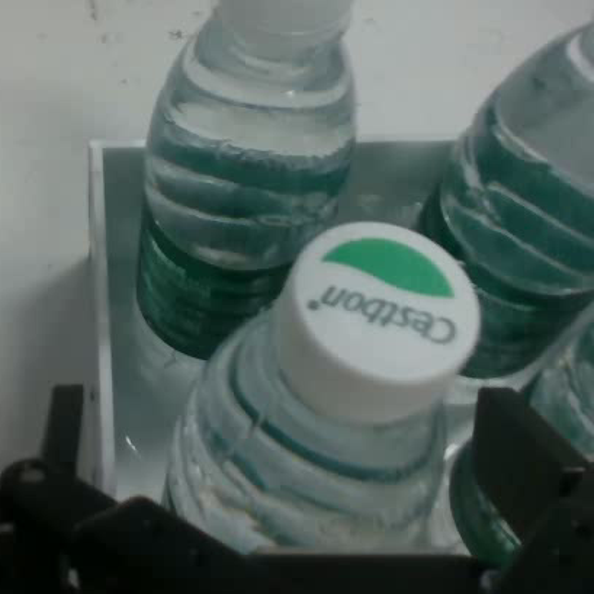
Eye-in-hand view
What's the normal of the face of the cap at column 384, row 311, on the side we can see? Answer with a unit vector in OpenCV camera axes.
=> (0.14, -0.49, -0.86)
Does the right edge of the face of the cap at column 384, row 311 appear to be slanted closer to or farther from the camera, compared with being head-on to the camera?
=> Farther from the camera.
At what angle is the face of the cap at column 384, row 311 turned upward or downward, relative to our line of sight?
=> Upward by 29 degrees.
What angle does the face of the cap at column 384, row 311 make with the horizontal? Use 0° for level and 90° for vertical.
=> 3 degrees.
